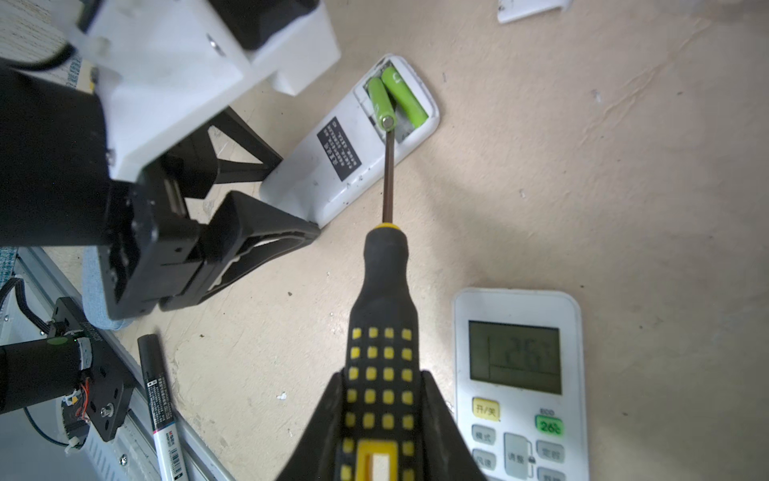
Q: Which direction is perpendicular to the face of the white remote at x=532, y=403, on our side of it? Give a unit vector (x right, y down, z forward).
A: [-0.43, -0.07, -0.90]
